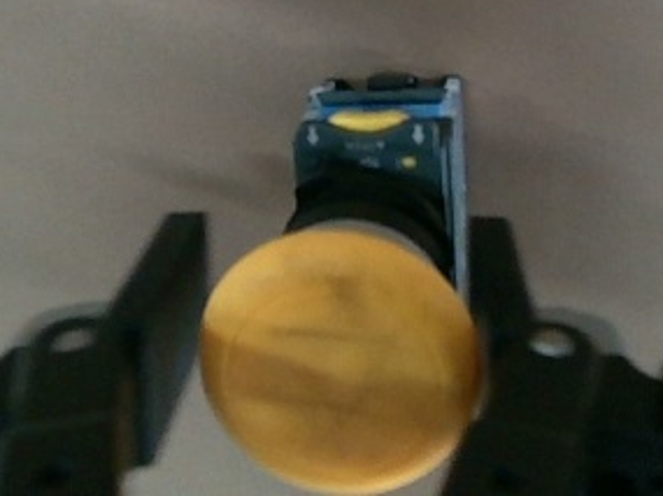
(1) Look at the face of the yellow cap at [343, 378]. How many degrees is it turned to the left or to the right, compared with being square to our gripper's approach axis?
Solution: 5° left.
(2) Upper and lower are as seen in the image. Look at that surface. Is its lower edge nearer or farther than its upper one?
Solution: Farther.
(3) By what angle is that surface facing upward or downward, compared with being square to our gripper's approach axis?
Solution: 3° up.
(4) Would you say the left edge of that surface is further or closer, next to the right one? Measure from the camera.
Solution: Further.
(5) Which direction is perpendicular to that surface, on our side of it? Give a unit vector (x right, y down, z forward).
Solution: x=-0.14, y=0.38, z=-0.91
